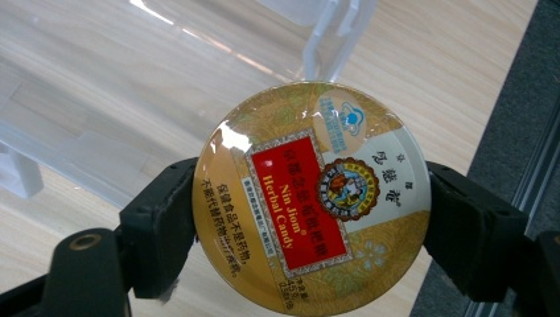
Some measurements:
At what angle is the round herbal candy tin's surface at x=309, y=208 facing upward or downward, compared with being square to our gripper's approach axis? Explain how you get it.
Normal (right, down, forward): [0.01, 0.00, -1.00]
Fingers: [-0.01, -0.31, 0.95]
Result: Up by 18 degrees.
